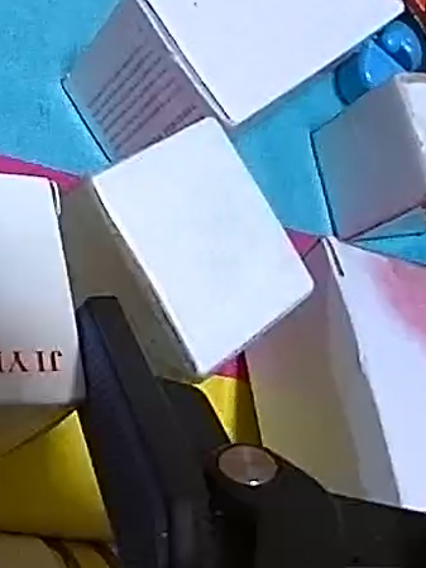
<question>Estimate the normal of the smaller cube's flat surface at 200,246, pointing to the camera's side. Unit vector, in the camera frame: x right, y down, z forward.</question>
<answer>[0.54, -0.25, -0.80]</answer>
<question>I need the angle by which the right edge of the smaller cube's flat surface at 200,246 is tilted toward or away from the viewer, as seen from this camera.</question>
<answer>33° away</answer>
